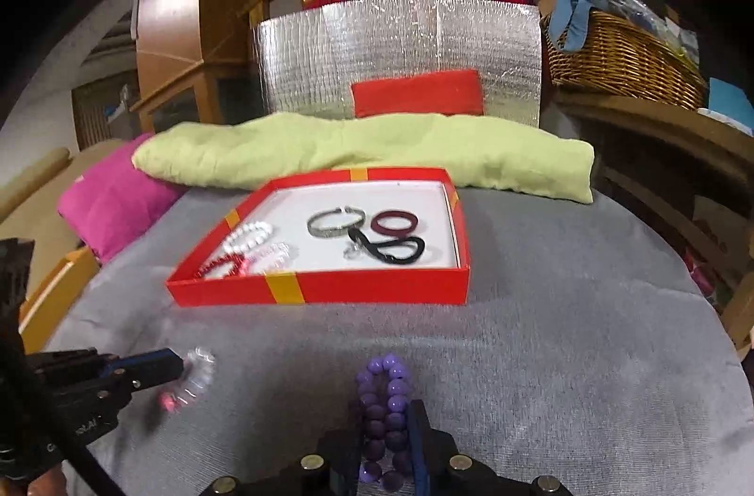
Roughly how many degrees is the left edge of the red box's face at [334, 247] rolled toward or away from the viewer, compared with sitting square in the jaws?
4 degrees away from the viewer
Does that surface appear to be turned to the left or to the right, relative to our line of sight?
To the left
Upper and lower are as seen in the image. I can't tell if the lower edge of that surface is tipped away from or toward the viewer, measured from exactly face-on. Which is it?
Toward the viewer
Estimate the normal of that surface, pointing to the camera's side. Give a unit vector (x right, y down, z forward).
x=-0.08, y=-0.86, z=-0.50
